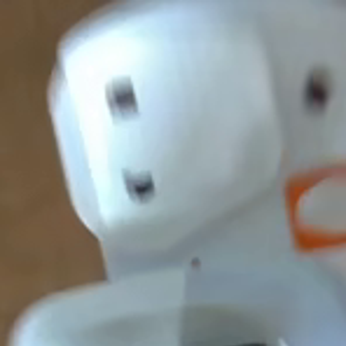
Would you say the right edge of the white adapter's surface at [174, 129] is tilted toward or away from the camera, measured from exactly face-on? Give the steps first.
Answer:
Normal (right, down, forward): (-0.24, -0.14, -0.96)
Result: Toward.
